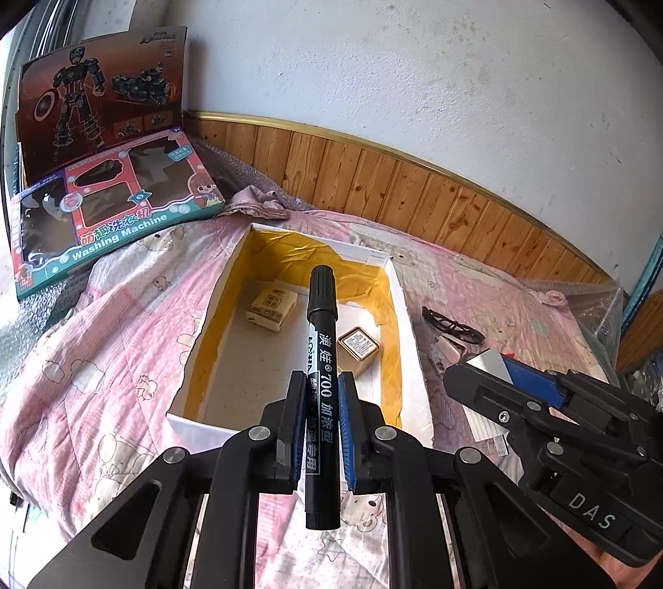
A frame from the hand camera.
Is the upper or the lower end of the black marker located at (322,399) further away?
the upper end
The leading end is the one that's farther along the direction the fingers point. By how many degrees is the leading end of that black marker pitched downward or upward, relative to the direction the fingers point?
upward by 36 degrees
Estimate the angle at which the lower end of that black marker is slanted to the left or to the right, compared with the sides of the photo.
to the right by 1 degree
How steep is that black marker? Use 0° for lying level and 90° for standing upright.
7 degrees
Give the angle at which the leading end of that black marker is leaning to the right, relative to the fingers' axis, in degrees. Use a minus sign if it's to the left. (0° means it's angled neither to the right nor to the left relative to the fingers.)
0
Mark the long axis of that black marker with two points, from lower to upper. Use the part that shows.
(324,530) and (321,265)
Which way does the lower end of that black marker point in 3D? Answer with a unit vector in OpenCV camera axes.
(0.03, 0.75, -0.66)
